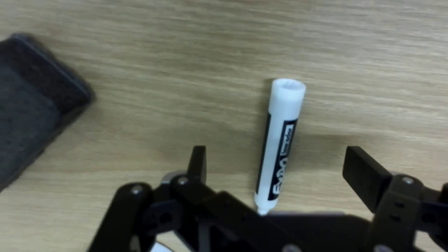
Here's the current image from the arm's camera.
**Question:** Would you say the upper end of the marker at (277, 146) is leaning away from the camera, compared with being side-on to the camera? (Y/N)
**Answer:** N

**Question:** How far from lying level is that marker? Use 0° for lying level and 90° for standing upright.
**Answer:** 0 deg

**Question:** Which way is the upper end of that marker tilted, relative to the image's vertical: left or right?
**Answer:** Right

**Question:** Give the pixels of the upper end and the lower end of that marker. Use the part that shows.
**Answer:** (290, 79) and (263, 215)

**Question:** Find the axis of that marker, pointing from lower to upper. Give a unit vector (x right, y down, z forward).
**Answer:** [0.05, -0.86, -0.50]

